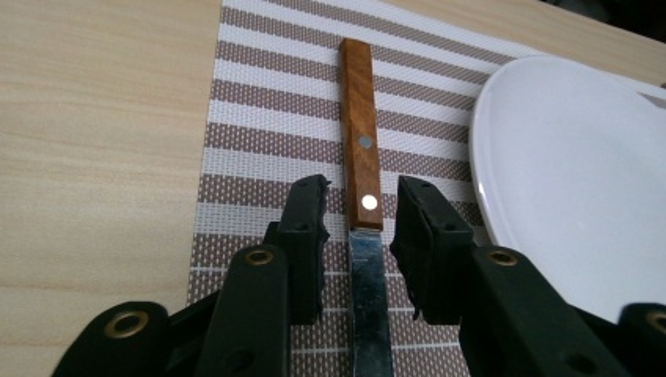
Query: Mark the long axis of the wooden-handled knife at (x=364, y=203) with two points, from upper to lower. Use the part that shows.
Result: (x=355, y=39) and (x=373, y=376)
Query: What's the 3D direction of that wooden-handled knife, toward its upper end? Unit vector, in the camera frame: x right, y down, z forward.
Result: (-0.01, -0.92, 0.40)
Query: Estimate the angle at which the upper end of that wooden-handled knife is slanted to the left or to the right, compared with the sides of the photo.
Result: Left by 3 degrees
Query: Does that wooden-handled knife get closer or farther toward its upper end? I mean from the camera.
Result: Farther
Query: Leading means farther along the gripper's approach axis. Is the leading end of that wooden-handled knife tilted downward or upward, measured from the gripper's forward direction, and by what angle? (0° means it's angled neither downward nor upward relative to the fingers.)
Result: Up by 49 degrees
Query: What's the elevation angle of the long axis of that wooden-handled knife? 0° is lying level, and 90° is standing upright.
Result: 3 degrees
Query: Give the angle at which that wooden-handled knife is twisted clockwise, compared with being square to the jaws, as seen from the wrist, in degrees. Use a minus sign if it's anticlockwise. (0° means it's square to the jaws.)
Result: -1
